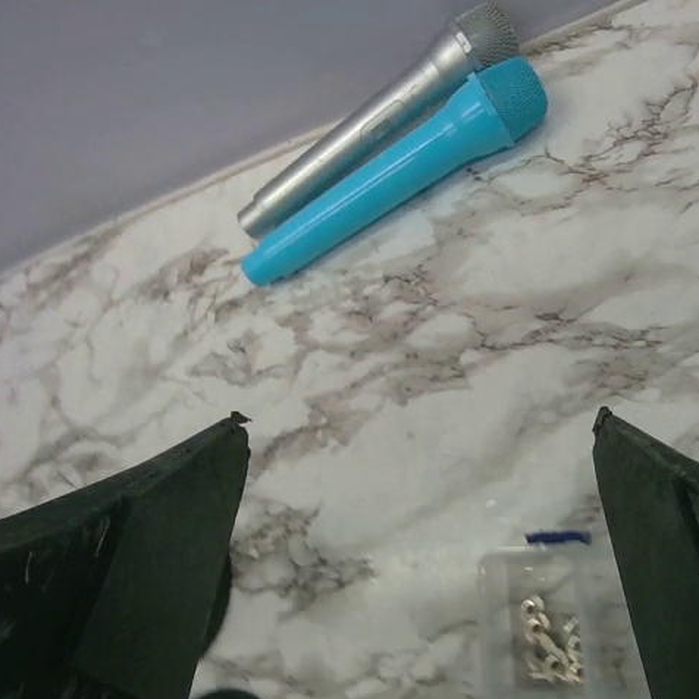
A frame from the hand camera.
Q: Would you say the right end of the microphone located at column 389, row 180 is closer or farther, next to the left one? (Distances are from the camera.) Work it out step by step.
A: Ends: right column 539, row 79; left column 247, row 276
Axis, left to right (right, down, forward): (0.78, -0.46, -0.43)
Result: Closer
